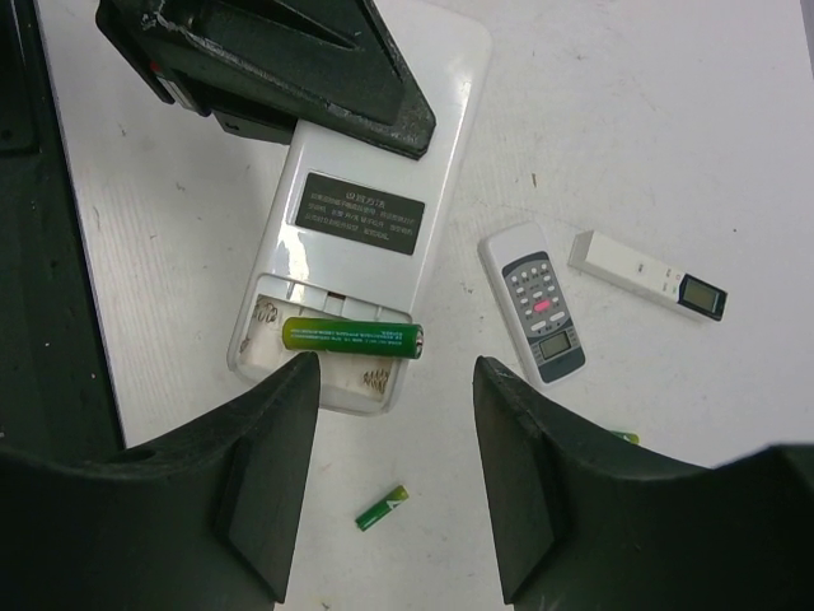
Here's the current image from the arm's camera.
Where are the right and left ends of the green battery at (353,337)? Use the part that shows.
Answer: (423,342) and (282,331)
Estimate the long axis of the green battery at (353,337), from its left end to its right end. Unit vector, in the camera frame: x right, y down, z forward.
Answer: (0.98, 0.06, -0.21)
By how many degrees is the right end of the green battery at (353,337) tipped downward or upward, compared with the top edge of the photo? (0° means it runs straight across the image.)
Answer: 5 degrees down
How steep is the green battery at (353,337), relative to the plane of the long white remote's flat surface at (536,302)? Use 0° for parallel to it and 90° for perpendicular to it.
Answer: 27 degrees
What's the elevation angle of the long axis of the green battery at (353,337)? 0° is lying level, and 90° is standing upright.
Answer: 28 degrees
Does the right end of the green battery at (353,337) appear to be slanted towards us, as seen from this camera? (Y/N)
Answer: Y
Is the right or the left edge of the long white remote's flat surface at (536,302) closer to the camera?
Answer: Left
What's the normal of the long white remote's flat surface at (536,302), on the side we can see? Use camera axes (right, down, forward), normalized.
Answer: (0.26, -0.04, -0.96)
